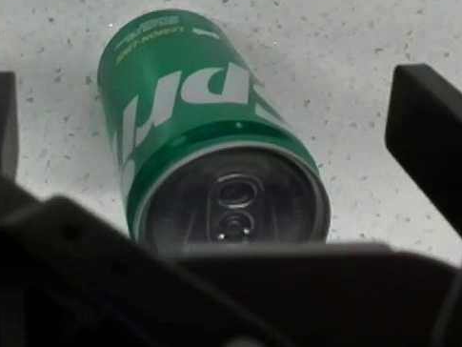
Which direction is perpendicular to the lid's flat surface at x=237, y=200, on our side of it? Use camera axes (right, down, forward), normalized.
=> [0.33, 0.50, -0.80]
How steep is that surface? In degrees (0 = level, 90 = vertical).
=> 4 degrees.
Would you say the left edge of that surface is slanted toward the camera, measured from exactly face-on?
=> Yep.
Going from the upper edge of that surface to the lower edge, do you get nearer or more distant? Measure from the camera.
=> More distant.
